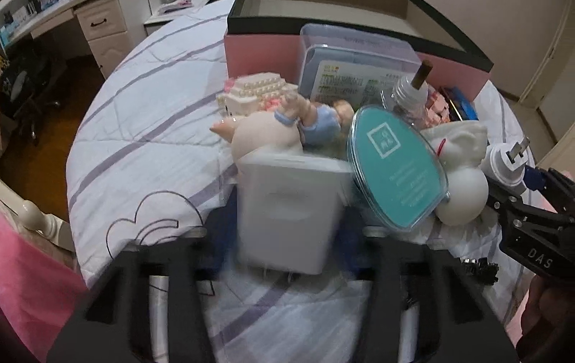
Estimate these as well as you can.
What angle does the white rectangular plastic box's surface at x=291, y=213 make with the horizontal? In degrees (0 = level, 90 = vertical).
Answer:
37°
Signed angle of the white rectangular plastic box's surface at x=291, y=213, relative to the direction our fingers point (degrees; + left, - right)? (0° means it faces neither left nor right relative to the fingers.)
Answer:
4
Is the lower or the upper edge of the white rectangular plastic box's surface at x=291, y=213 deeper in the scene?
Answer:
the lower edge
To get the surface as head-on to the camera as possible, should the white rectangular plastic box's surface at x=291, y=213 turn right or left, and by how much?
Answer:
turn it 1° right
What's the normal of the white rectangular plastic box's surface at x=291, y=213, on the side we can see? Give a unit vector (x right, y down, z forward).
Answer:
(-0.03, 0.20, -0.98)
